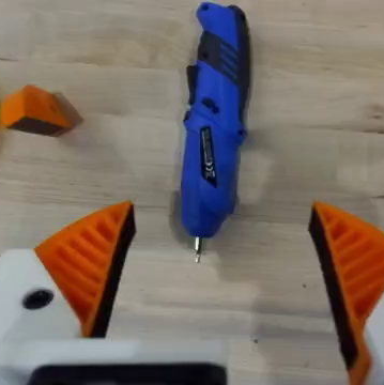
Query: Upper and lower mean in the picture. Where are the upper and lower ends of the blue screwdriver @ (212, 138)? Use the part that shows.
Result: (229, 5) and (197, 262)
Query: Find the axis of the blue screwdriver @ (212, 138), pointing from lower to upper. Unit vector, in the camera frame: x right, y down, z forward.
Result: (0.12, -0.99, -0.03)
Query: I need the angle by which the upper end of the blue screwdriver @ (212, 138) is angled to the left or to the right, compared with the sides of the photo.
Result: 7° right.
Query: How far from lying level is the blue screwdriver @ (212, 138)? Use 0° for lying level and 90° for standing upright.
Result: 3°.
